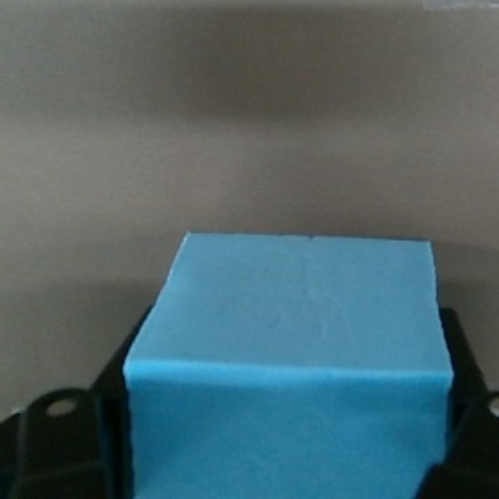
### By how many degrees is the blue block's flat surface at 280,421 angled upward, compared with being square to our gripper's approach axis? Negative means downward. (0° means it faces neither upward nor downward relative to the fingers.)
-5

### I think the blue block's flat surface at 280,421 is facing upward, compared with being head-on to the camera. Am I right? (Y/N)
N

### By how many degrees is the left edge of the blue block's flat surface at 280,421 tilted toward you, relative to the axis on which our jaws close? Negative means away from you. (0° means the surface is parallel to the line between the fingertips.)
-1

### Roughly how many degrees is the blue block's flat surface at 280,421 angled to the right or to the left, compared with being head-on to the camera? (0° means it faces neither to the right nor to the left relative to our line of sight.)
6 degrees to the left.

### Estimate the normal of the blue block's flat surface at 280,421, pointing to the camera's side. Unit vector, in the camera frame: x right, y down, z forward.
[-0.14, 0.40, -0.91]

